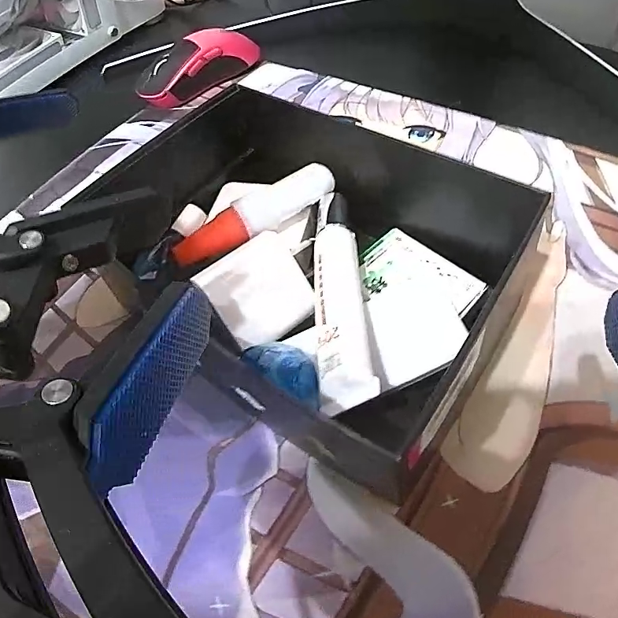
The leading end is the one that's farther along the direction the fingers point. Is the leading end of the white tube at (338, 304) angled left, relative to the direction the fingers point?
Yes.
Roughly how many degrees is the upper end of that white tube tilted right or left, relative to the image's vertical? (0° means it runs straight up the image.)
4° left.
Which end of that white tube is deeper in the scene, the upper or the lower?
Upper.
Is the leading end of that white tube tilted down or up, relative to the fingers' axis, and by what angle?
22° up.
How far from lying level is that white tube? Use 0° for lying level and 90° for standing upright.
1°.
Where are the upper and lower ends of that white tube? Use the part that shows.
(331, 194) and (348, 413)
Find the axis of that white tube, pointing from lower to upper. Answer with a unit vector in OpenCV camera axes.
(-0.01, -0.82, 0.58)
